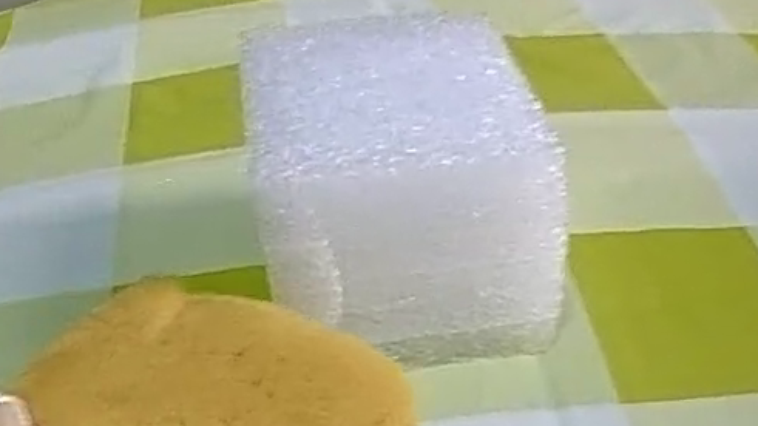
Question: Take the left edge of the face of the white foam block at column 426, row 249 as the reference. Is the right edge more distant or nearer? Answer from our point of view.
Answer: More distant.

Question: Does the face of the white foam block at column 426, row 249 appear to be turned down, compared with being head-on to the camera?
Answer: Yep.

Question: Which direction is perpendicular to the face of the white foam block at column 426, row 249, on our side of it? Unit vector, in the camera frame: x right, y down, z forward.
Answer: (0.19, 0.52, -0.83)

